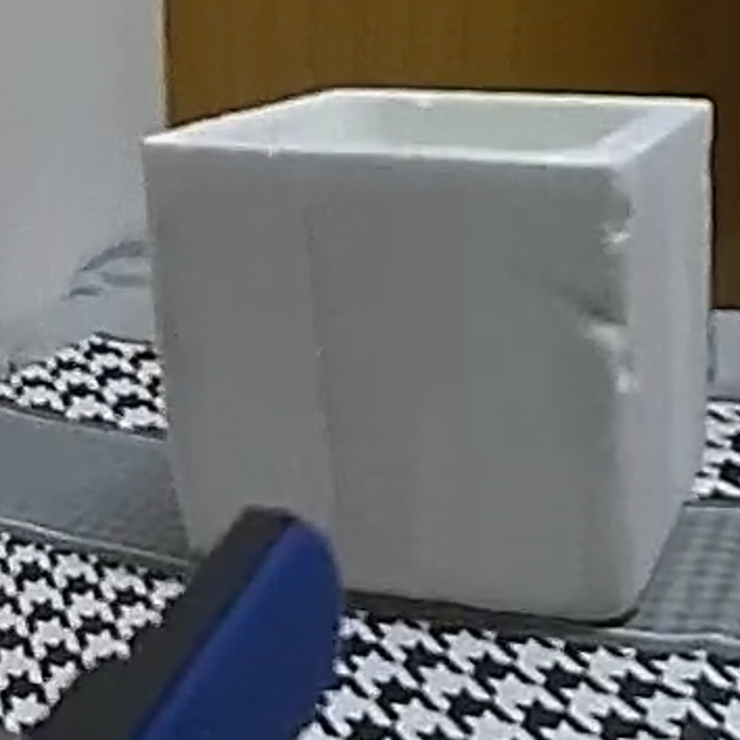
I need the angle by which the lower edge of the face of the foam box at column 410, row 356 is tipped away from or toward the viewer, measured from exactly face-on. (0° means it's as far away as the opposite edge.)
Away from the viewer by 19 degrees.
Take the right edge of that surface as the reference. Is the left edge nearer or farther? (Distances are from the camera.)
Farther.
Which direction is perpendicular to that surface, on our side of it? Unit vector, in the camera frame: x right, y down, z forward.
x=-0.39, y=0.31, z=-0.87
